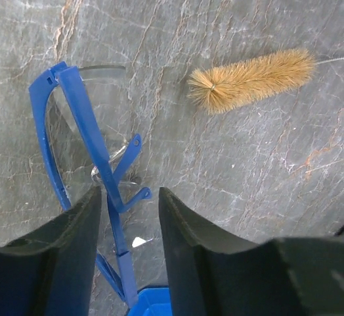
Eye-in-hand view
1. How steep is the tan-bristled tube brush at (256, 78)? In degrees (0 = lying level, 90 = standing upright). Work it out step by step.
Ends: right (342, 50); left (190, 99)
Axis, left to right (right, down, forward): (0.84, -0.34, 0.43)
Up: (0.46, 0.41, -0.79)
Result: 6°
